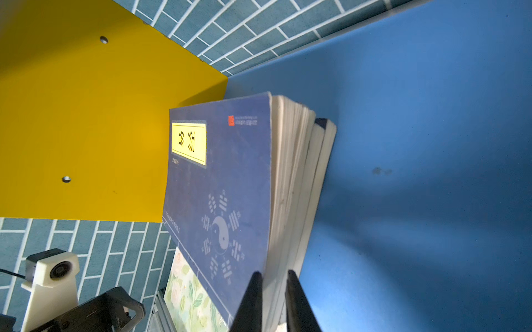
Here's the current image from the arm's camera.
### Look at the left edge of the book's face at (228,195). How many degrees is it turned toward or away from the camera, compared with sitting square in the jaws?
Away from the camera by 49°.

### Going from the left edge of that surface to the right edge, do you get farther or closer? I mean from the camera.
Closer.

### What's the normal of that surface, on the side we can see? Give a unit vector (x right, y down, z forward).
x=-0.76, y=-0.04, z=-0.65

